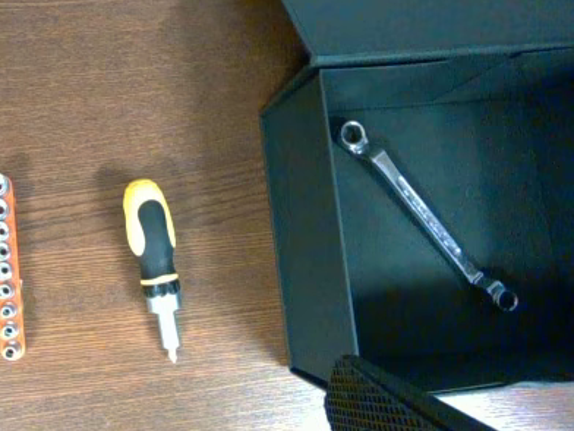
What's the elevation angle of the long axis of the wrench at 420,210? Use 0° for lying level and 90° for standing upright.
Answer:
1 deg.
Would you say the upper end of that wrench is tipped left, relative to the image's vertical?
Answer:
Yes.
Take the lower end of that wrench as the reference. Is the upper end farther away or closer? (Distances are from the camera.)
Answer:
Closer.
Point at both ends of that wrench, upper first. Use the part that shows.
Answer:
346,122 and 505,313
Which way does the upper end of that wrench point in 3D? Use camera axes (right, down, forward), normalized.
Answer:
x=-0.60, y=-0.78, z=-0.17
